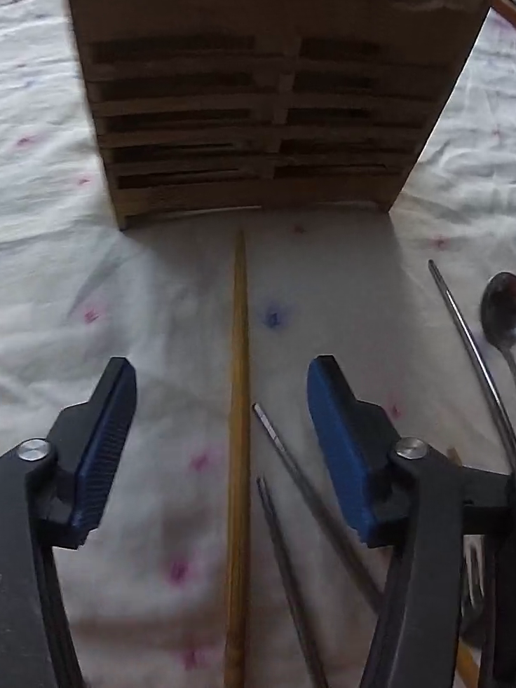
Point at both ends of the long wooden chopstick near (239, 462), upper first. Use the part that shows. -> (240, 229) and (235, 687)
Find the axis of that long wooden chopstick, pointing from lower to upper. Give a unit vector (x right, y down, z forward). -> [-0.02, -0.93, 0.37]
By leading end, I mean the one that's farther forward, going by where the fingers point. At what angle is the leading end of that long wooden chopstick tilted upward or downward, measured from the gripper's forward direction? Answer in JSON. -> {"direction": "up", "degrees": 41}
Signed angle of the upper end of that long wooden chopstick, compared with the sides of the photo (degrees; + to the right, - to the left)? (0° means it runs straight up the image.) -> 1
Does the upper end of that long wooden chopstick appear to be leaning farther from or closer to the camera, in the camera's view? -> Farther
